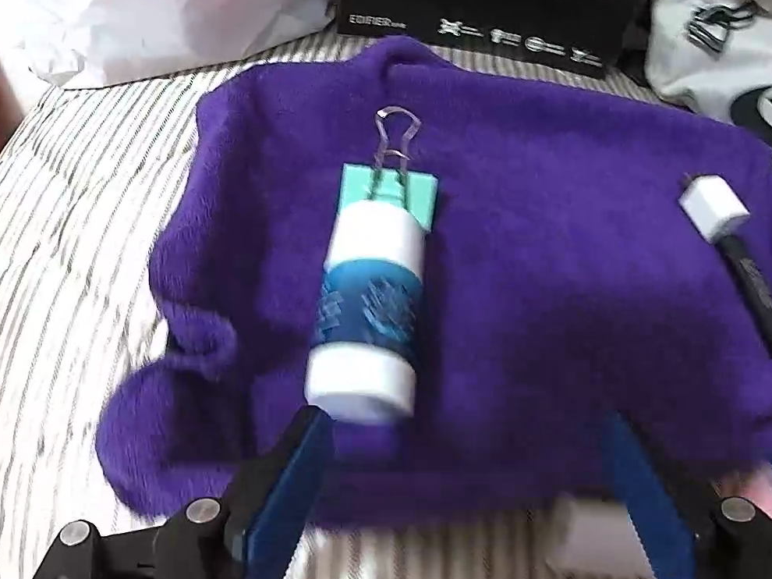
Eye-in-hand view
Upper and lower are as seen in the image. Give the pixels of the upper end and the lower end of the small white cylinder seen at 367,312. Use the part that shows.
384,201 and 354,423

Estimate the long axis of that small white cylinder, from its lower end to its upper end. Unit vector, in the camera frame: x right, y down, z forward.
x=0.11, y=-0.86, z=0.50

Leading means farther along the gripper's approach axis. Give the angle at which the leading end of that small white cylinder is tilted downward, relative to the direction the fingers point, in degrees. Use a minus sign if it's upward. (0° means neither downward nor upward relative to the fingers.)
-44

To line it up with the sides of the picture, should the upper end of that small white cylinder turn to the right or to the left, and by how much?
turn it 8° left

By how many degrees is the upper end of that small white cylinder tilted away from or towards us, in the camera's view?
28° away

